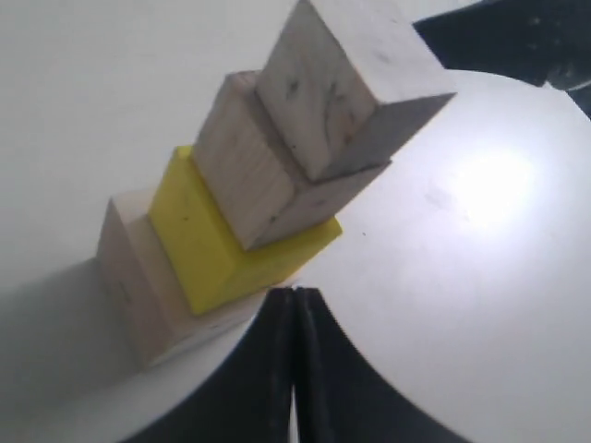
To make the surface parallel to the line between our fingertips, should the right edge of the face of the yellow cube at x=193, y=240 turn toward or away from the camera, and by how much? turn it 47 degrees away from the camera
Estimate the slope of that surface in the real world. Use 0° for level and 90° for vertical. 89 degrees
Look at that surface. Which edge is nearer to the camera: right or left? right
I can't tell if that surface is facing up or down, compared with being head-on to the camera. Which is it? down
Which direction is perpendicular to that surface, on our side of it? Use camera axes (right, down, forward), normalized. [-0.73, 0.31, -0.61]
